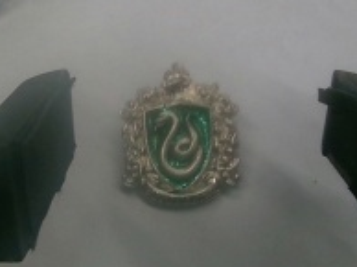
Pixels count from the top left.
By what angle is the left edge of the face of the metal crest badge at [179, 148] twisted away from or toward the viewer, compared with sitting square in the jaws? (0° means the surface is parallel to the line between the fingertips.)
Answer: away by 4°
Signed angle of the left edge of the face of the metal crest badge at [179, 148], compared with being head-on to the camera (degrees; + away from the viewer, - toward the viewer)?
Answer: 1
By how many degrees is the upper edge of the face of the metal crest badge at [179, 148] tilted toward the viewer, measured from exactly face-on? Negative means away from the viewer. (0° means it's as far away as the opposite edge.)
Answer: -13
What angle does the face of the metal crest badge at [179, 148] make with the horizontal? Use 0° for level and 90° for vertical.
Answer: 10°
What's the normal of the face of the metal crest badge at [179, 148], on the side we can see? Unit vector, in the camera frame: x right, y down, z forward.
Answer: [-0.03, -0.26, -0.96]
